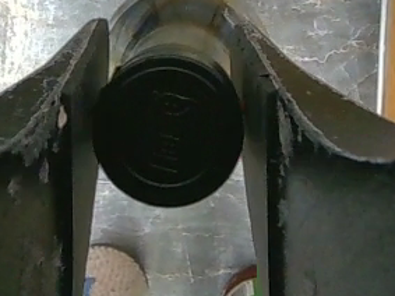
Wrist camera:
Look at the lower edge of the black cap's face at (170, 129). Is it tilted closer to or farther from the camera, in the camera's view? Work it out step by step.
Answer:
Normal (right, down, forward): [-0.05, 0.33, -0.94]
Result: farther from the camera
